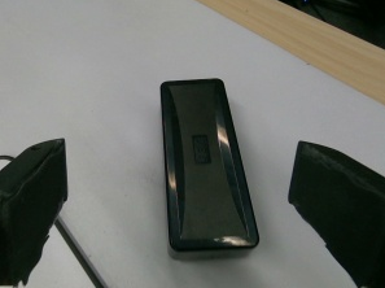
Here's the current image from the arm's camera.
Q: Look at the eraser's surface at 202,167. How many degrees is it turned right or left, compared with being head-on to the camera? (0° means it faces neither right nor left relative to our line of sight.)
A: 7 degrees right
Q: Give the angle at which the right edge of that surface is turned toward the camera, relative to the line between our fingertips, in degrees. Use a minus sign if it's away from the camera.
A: 4
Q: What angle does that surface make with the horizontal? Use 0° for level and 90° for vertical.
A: 2 degrees
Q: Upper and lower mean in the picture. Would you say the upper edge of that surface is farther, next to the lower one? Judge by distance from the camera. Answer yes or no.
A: Yes
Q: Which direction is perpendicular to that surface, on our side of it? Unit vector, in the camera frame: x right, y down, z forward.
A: x=0.07, y=-0.49, z=-0.87
